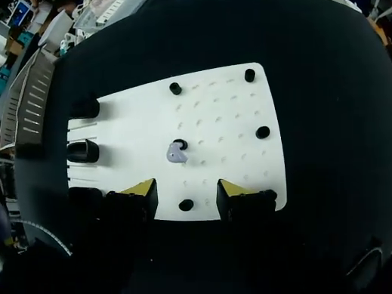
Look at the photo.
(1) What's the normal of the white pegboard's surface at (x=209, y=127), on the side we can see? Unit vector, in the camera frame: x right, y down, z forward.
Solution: (-0.20, -0.07, -0.98)
